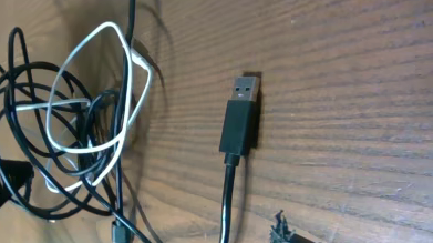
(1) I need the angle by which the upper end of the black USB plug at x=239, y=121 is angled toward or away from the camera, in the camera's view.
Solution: away from the camera by 6 deg
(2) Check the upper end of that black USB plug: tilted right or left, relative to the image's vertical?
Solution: right
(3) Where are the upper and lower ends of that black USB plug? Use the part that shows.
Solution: x=247, y=76 and x=232, y=165
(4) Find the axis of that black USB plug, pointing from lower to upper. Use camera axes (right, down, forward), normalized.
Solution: [0.14, -0.99, 0.09]
